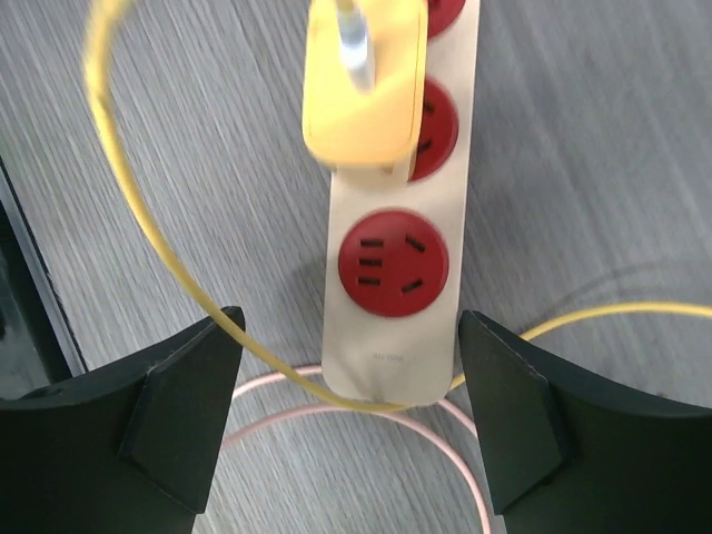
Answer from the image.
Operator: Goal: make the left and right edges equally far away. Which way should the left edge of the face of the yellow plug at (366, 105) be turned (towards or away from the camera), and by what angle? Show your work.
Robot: Normal (right, down, forward): x=-0.10, y=0.06, z=-0.99
Result: turn it 5 degrees towards the camera
